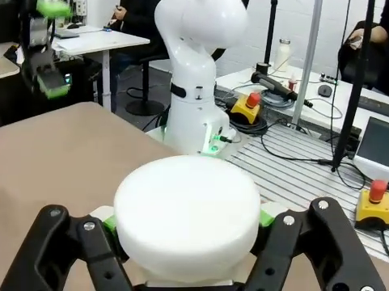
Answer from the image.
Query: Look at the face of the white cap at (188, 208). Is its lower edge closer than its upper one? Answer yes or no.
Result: yes
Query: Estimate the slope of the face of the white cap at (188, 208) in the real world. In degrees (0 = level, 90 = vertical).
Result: 7°
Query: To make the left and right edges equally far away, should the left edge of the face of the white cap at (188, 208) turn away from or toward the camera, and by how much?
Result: turn it toward the camera by 6°
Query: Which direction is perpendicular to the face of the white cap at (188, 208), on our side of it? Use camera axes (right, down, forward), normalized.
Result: (-0.06, -0.84, -0.55)
